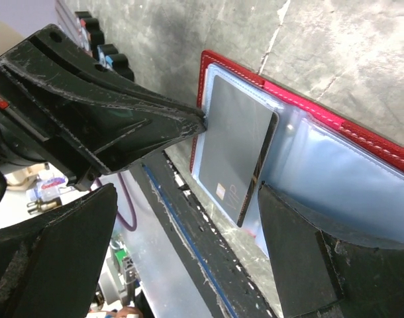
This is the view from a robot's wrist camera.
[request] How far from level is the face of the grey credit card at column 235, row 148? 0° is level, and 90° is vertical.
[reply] 3°.
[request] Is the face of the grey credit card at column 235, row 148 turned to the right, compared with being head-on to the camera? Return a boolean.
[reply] False
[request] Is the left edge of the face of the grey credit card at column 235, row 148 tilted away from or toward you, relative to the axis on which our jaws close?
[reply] Away.
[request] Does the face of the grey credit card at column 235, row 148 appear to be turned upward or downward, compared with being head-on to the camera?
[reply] Down.
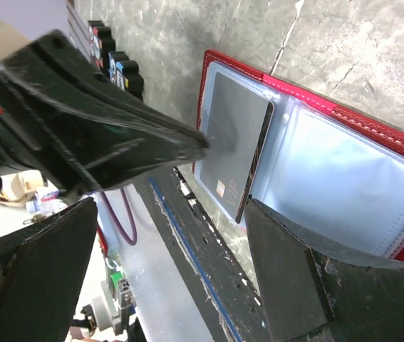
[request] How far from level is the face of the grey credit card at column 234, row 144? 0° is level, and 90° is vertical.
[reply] 2°.
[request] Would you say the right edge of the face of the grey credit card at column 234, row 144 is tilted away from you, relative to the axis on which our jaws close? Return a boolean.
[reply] False
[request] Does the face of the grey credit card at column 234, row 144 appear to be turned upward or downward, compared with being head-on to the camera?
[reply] Down.
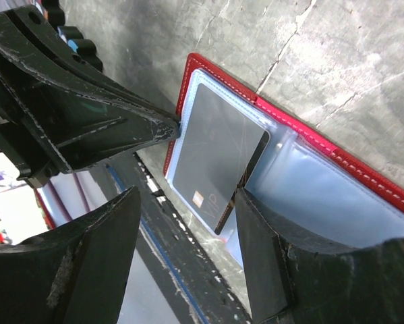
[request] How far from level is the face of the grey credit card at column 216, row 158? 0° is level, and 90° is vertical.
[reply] 2°.
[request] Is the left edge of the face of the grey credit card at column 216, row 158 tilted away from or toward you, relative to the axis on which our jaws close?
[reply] Away.
